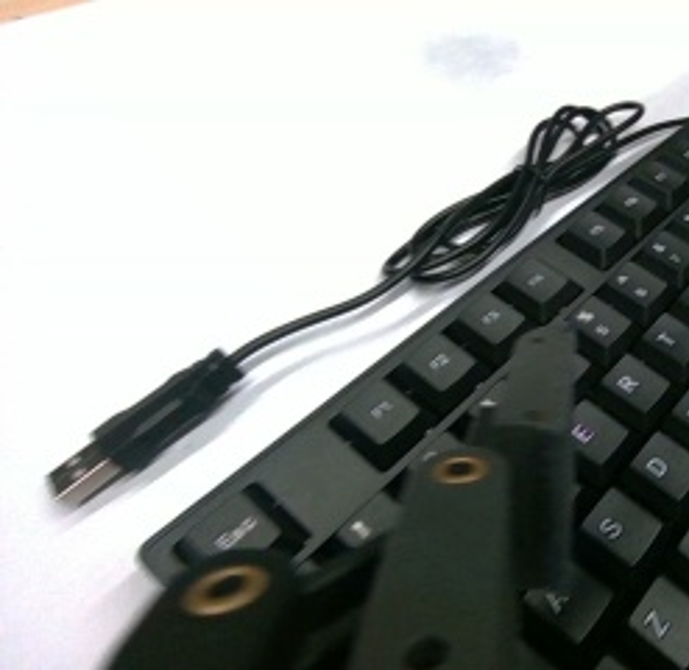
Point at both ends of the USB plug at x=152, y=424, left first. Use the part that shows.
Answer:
x=55, y=497 and x=233, y=362
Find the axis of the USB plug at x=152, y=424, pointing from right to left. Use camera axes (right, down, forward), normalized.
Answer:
x=-0.74, y=0.65, z=-0.20
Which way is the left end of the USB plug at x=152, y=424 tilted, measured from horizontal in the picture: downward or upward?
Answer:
down
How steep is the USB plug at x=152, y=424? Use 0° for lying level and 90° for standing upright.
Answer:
6 degrees
